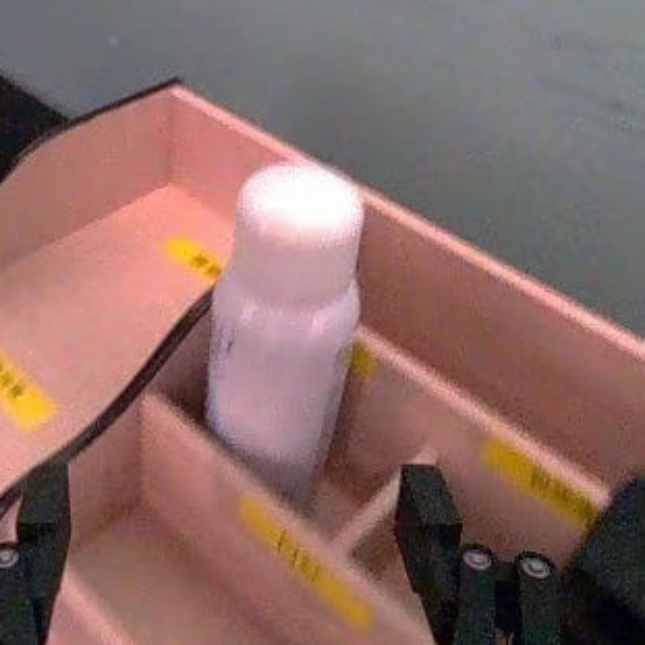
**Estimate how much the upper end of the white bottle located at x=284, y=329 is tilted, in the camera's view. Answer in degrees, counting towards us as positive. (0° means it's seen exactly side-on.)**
40

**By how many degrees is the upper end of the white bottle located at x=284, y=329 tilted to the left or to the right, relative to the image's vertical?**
8° right

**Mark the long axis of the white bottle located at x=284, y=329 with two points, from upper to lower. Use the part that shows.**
x=307, y=167 and x=259, y=497

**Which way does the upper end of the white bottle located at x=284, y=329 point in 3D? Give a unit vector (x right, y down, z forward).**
(0.14, -0.78, -0.61)

